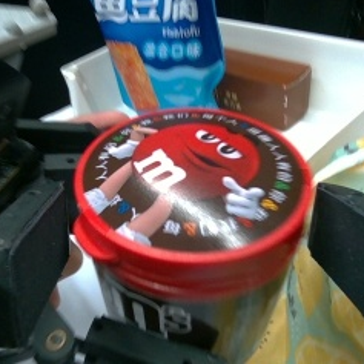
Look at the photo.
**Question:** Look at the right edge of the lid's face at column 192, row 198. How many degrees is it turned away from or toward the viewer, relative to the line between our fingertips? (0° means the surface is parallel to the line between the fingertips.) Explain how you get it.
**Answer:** Normal (right, down, forward): (0.03, -0.73, -0.68)
Line between the fingertips: (1.00, 0.00, 0.07)
Result: 1° toward the viewer.

